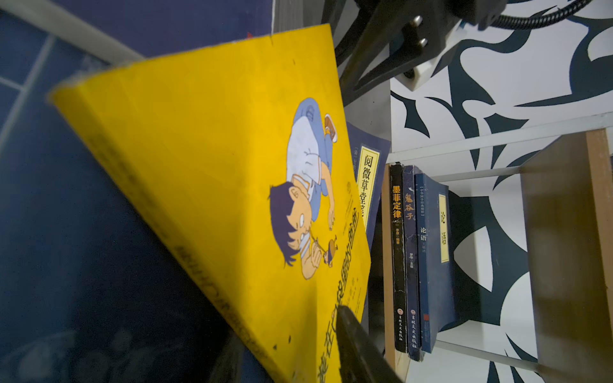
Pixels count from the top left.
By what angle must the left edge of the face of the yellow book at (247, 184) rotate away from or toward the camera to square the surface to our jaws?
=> turn it 57 degrees away from the camera
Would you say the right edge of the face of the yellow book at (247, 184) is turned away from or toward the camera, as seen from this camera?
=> away from the camera
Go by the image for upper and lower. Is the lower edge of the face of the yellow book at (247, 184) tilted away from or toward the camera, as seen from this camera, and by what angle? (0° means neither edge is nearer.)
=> 3 degrees toward the camera
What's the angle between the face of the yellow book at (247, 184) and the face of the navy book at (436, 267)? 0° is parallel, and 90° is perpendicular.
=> 14 degrees
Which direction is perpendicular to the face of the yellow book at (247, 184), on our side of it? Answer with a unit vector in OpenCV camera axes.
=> (0.88, -0.02, -0.48)
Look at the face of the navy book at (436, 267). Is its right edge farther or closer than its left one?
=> farther
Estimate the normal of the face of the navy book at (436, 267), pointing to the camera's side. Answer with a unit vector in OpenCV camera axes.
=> (0.74, -0.08, -0.67)
